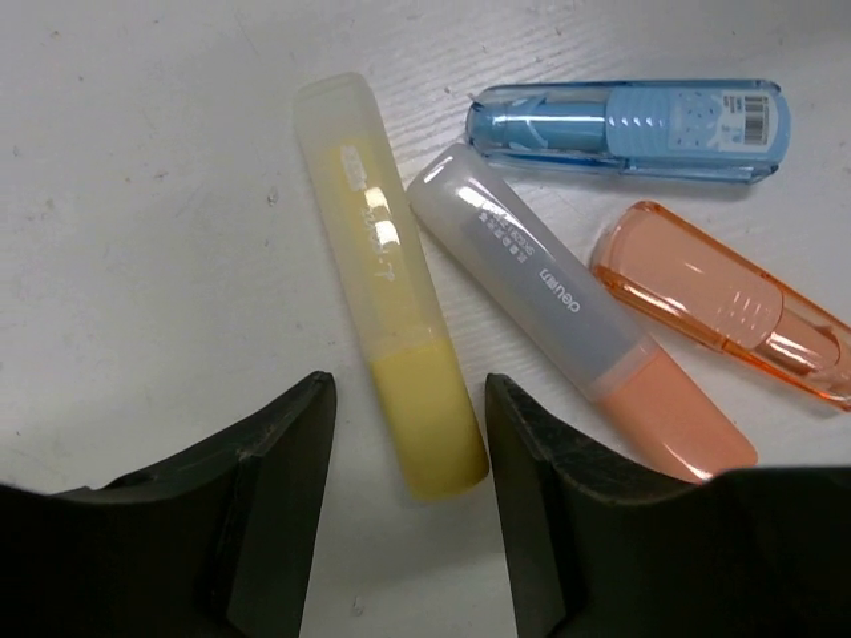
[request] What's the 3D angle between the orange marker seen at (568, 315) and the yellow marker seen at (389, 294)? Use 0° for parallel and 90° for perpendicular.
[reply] 25°.
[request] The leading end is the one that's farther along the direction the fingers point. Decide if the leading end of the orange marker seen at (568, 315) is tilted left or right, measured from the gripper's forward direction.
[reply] Left.
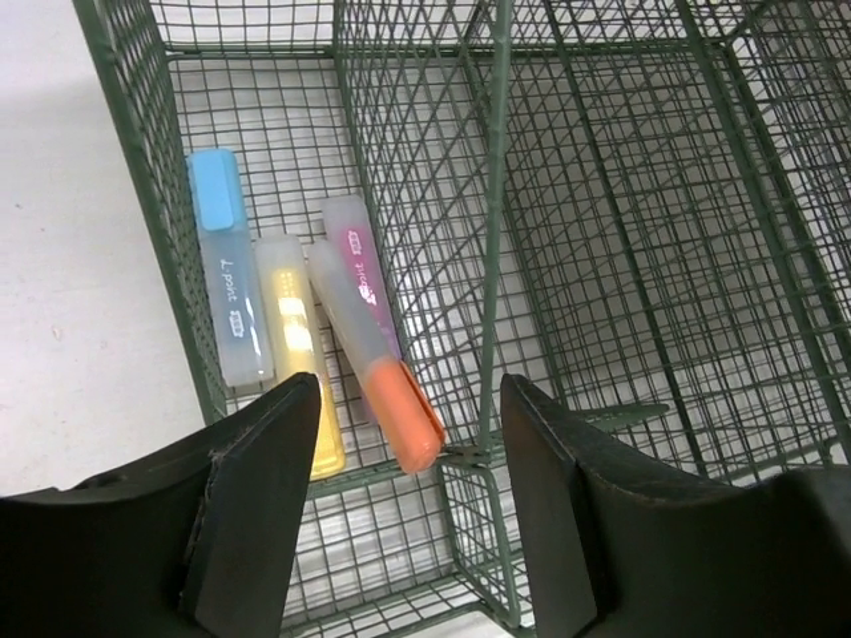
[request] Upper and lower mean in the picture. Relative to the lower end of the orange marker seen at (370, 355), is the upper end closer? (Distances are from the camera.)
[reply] Nope.
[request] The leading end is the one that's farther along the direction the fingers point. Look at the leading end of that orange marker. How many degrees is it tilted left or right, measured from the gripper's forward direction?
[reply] Left by 27°.
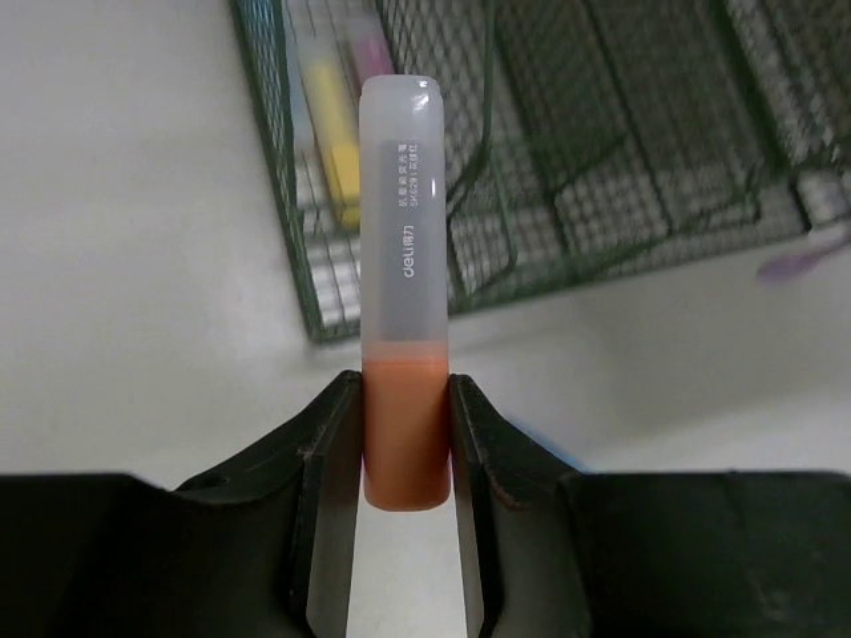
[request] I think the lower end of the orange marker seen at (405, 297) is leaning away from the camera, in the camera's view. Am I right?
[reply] Nope.
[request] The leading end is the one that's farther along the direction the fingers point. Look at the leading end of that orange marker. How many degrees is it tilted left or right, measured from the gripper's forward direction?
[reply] Left by 2°.
